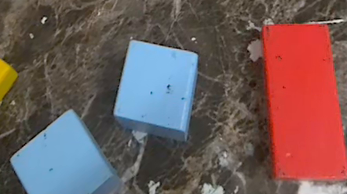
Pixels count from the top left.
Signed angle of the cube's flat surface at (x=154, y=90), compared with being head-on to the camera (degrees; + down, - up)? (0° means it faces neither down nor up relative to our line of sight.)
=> -12
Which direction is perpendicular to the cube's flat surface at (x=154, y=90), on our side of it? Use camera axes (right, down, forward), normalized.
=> x=-0.03, y=-0.20, z=-0.98
